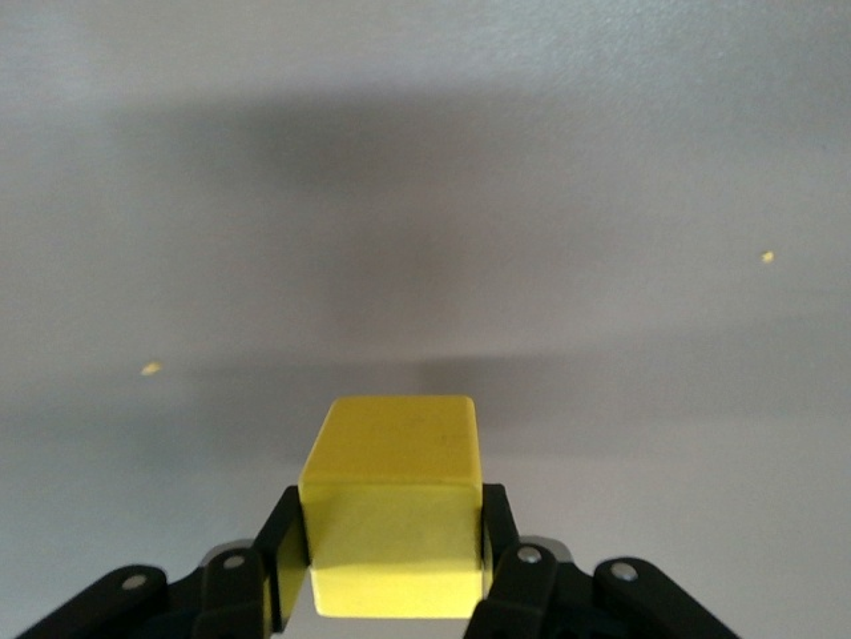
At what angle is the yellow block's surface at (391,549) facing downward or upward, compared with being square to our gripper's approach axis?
Down by 10 degrees.

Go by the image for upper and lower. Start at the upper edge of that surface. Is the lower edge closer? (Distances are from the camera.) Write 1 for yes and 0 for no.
0

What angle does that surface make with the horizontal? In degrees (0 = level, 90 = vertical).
8 degrees.

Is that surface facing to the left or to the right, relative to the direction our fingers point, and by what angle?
Left by 4 degrees.

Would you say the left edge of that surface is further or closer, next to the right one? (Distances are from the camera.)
Further.

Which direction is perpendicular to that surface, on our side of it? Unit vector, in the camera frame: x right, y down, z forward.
x=-0.07, y=0.29, z=-0.95

